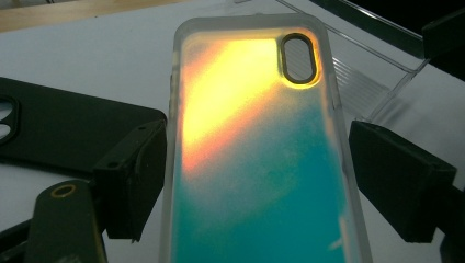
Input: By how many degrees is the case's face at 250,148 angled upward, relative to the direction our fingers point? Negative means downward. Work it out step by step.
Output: Normal (right, down, forward): (-0.03, -0.34, -0.94)
Fingers: (0.00, -0.30, 0.95)
Result: 37
